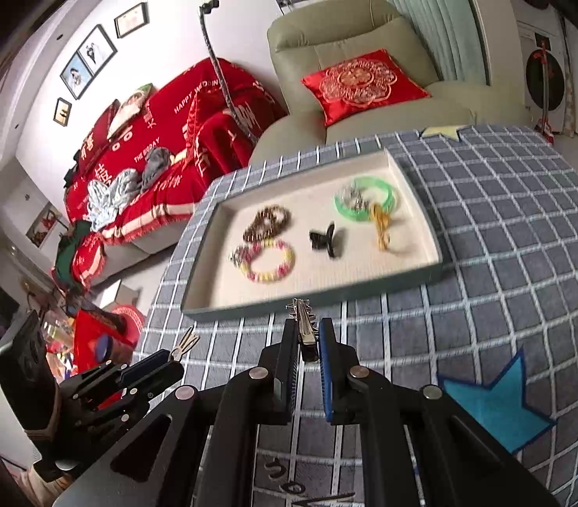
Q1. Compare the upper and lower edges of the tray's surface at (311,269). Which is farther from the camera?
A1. The upper edge

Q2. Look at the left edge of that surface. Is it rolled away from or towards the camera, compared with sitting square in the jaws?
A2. Away from the camera

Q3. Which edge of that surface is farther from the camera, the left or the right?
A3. The left edge

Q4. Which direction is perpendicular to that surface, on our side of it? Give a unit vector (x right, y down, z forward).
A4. [-0.41, -0.59, -0.70]

